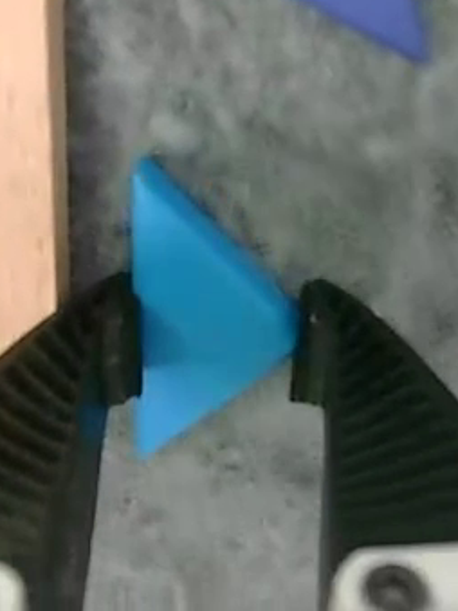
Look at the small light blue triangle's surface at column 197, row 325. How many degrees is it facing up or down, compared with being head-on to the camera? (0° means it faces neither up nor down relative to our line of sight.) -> Down by 34°.
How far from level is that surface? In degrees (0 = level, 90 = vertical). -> 3°.
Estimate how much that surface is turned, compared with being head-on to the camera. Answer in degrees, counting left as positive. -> 4
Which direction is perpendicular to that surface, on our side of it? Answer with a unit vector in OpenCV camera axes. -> x=-0.02, y=0.54, z=-0.84
